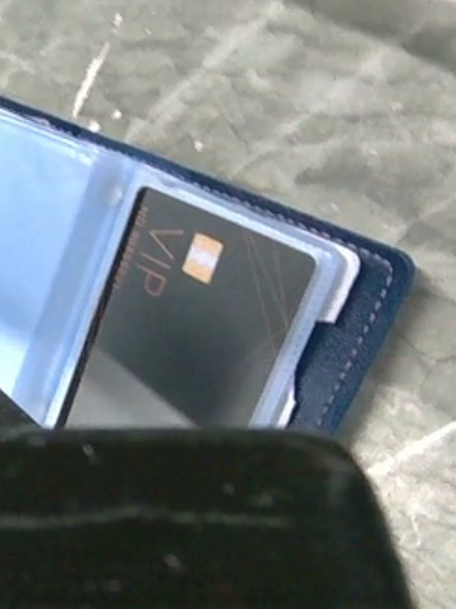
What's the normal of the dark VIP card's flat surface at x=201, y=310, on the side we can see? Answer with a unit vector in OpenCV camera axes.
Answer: x=-0.45, y=0.05, z=-0.89
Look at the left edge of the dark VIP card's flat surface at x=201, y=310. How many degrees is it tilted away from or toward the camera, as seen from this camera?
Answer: away by 29°
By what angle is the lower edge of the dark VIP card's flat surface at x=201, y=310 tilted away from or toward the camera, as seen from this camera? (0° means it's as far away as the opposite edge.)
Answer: away by 4°
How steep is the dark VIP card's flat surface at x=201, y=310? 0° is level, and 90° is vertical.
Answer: 1°
